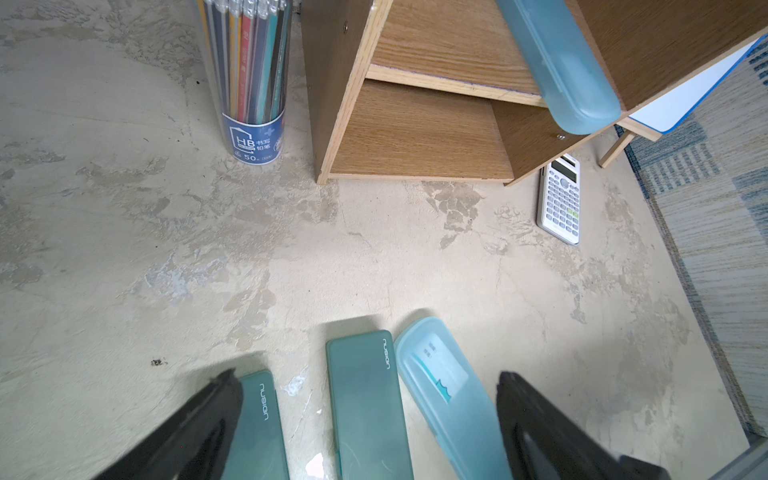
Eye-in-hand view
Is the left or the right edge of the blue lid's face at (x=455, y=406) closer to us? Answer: The left edge.
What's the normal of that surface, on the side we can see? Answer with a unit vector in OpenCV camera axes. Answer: [0.37, -0.30, -0.88]
